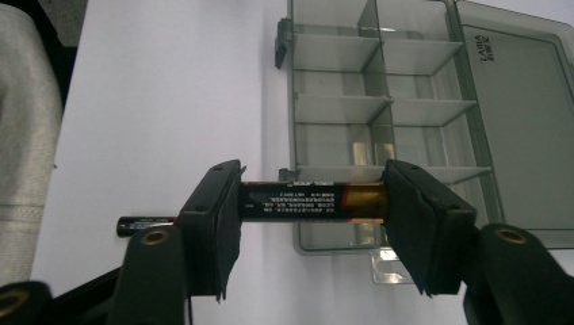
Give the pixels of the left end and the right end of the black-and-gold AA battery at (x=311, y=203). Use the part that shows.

(x=239, y=203) and (x=386, y=202)

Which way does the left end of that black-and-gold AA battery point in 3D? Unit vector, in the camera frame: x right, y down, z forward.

[-1.00, 0.00, 0.00]

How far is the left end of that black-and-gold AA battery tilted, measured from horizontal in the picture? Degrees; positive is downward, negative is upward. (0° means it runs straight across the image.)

0

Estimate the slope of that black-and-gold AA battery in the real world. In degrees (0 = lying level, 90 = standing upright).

5°

